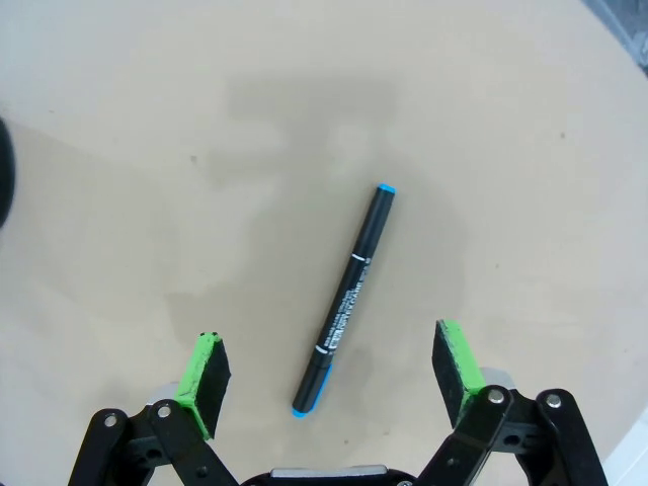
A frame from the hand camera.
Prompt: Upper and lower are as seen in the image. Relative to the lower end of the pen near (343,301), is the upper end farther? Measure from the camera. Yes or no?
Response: No

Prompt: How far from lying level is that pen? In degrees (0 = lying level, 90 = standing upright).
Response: 0°

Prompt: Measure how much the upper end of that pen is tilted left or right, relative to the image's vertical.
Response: 21° right

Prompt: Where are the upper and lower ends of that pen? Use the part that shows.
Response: (386,184) and (298,417)

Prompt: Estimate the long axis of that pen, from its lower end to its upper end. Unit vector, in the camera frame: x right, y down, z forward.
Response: [0.32, -0.93, -0.20]

